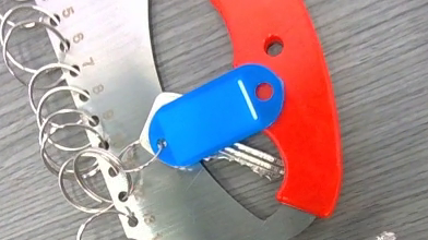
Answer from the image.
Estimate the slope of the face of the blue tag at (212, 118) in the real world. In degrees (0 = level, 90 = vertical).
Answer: 10°
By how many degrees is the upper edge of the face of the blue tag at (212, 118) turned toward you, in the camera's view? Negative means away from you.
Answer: -5
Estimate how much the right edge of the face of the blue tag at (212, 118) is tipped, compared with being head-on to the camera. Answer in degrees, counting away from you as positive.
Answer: -9
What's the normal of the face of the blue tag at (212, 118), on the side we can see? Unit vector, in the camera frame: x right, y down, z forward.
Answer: [-0.16, -0.08, -0.98]
